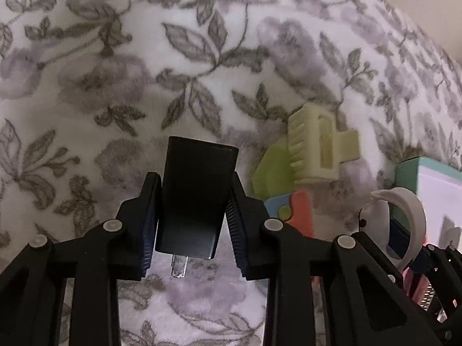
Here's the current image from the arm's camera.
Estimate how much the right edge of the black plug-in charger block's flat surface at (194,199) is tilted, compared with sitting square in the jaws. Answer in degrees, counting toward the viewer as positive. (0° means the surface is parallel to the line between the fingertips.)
2
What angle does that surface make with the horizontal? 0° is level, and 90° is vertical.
21 degrees
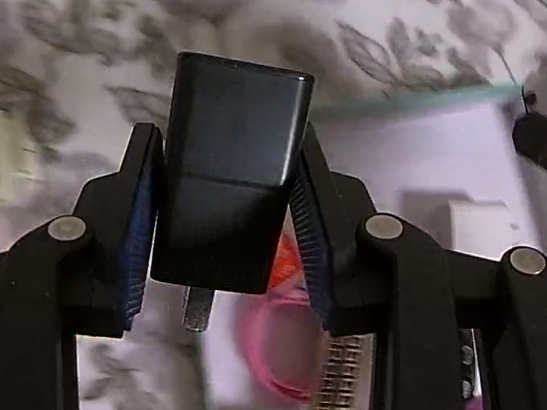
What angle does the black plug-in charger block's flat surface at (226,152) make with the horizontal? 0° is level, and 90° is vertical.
25 degrees
